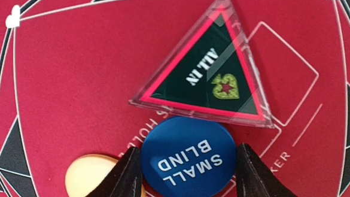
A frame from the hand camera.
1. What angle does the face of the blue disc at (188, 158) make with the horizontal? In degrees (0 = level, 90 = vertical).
2 degrees
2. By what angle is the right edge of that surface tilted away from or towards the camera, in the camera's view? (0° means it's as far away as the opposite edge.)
0 degrees
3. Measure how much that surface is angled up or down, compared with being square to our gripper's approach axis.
up by 33 degrees
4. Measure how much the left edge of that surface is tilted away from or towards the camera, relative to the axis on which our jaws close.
away from the camera by 1 degree
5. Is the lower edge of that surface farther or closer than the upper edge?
farther
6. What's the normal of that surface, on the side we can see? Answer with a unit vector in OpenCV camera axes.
x=-0.07, y=0.09, z=-0.99
